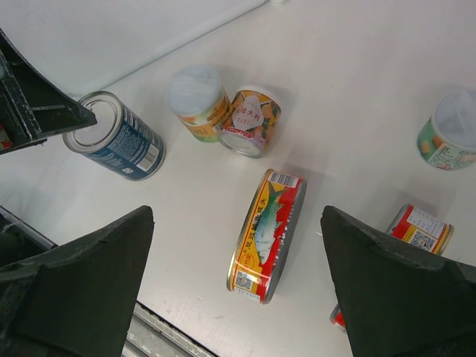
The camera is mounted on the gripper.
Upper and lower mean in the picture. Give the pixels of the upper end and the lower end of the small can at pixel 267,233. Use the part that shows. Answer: 288,173 and 245,296
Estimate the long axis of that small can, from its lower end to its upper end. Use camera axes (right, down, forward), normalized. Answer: (0.35, -0.92, 0.19)
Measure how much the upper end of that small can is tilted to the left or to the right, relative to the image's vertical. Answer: right by 19°
